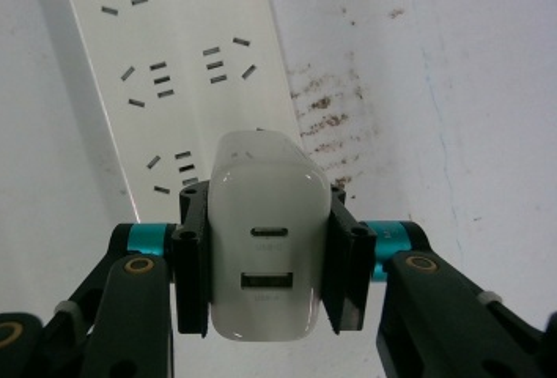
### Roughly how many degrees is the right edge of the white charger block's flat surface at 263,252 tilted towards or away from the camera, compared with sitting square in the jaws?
1 deg away

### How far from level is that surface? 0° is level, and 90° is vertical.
8 deg

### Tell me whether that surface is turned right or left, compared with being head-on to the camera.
right

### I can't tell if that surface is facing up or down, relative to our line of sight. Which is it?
down

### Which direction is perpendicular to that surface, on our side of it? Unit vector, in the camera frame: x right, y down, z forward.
x=0.18, y=0.28, z=-0.95

